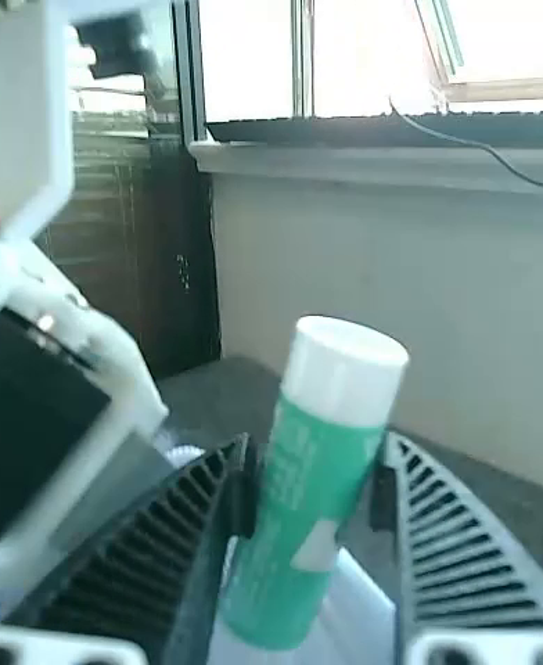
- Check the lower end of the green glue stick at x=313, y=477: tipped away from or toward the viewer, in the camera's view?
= away
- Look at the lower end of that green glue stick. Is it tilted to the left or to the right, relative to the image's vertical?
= left
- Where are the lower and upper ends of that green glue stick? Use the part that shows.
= x=257, y=648 and x=364, y=326
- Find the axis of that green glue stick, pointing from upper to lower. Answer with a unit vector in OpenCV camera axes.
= (-0.26, 0.91, 0.32)
